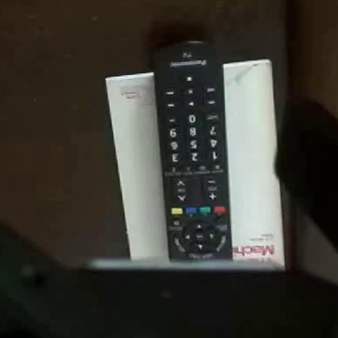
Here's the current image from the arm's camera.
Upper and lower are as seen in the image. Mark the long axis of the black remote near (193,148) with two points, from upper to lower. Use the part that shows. (186,42) and (201,261)
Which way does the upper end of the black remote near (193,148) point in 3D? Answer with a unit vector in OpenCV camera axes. [-0.04, -0.88, -0.48]
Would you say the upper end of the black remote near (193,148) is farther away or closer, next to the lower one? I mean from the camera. closer
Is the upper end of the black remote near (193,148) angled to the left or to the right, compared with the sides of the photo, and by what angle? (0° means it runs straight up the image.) 4 deg left
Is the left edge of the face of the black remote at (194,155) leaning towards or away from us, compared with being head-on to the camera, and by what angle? 7 deg towards
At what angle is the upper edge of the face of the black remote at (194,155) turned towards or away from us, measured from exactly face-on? 27 deg towards
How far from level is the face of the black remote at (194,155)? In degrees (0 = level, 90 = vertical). 1 deg
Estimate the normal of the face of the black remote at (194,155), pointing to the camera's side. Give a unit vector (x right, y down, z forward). [0.07, 0.47, -0.88]
